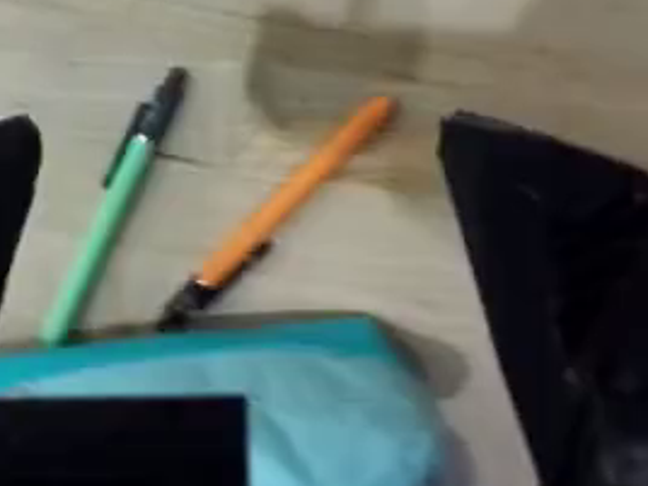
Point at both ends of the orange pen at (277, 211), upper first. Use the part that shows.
(389, 96) and (162, 329)
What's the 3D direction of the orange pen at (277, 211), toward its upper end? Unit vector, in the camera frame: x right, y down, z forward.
x=0.67, y=-0.66, z=-0.32
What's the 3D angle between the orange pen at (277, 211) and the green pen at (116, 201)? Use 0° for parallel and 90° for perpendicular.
17°
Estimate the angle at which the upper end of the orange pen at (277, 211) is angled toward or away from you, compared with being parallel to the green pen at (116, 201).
away by 1°
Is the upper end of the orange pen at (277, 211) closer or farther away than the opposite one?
closer
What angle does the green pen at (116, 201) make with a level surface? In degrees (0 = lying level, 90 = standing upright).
1°
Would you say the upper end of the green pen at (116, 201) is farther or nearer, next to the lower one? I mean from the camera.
nearer
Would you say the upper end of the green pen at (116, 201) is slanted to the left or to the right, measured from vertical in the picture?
right
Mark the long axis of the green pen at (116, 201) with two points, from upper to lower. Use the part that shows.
(176, 65) and (52, 345)
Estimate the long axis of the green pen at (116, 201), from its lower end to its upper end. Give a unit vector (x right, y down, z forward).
x=0.44, y=-0.83, z=-0.35
